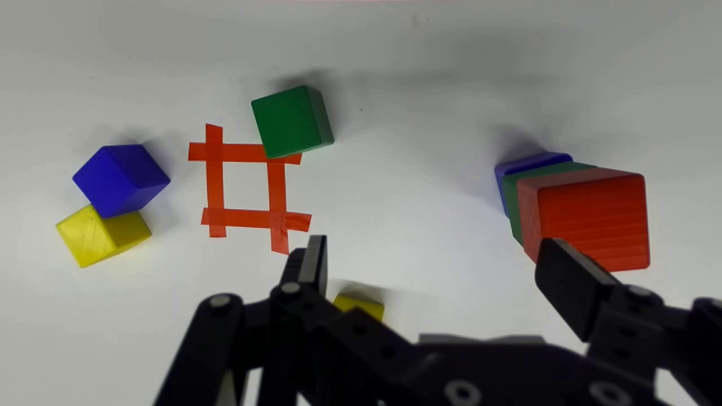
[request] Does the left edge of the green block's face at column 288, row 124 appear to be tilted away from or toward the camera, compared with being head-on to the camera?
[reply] Away.
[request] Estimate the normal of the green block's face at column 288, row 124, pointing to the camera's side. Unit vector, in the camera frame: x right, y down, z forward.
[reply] (-0.15, 0.17, -0.97)
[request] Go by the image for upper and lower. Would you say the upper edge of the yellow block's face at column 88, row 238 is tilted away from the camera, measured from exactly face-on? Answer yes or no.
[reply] No.
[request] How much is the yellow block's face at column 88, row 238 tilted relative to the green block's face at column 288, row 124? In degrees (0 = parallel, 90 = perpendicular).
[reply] 2 deg.
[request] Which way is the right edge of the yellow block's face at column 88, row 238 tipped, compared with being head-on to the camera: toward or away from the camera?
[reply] Toward.
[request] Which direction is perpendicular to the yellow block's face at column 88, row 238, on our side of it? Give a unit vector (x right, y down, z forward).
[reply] (-0.13, 0.16, -0.98)
